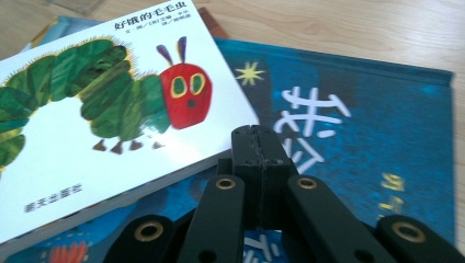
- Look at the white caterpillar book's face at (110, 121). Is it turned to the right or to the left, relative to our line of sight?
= left
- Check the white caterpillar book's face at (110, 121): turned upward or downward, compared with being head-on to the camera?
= up
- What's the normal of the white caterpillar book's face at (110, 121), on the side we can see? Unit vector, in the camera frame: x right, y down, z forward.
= x=-0.11, y=-0.47, z=-0.88
